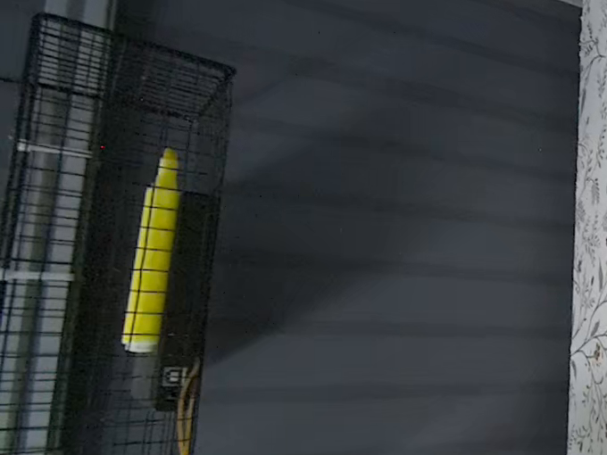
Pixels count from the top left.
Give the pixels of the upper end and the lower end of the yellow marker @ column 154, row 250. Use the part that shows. column 172, row 149 and column 137, row 353
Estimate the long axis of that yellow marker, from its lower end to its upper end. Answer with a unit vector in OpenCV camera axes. x=0.14, y=-0.98, z=0.16
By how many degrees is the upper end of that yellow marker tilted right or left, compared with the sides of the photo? right by 10 degrees
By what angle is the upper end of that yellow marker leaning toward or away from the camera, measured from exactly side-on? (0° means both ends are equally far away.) away from the camera by 6 degrees
